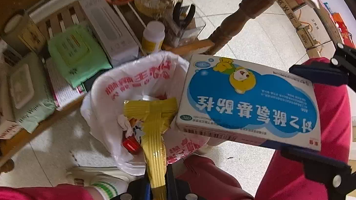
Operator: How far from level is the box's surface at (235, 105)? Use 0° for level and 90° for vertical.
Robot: 32°
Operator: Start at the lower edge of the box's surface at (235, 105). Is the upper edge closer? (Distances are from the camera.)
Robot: No
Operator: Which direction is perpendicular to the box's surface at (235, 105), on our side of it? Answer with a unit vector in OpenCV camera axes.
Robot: (-0.15, -0.50, -0.85)
